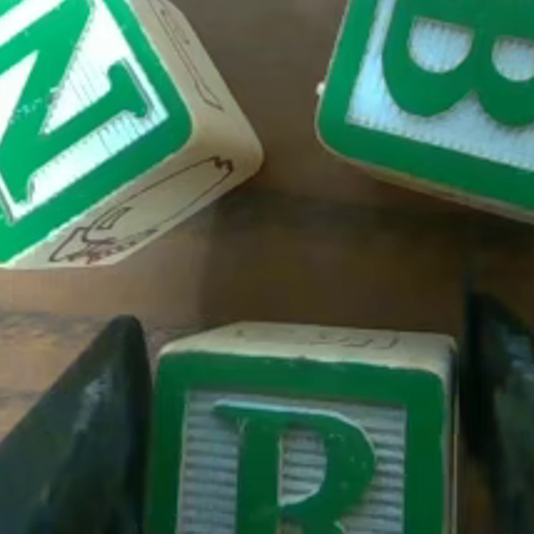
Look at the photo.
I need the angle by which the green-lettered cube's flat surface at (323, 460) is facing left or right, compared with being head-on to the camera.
7° left

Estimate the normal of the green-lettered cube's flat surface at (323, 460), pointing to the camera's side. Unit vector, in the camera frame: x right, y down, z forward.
x=-0.18, y=0.04, z=-0.98

